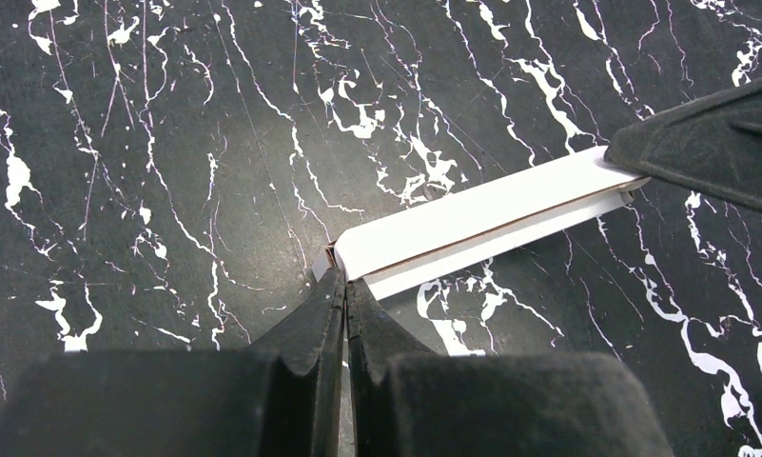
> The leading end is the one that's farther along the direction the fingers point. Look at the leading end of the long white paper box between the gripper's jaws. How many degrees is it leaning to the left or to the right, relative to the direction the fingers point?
70° right
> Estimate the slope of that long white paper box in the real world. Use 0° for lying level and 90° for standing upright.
3°
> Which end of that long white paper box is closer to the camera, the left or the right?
Left
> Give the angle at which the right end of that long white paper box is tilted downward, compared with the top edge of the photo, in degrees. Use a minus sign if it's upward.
-19
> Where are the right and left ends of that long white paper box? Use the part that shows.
(643, 166) and (316, 281)
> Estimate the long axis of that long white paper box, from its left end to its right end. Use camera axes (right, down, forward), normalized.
(0.92, -0.31, 0.22)
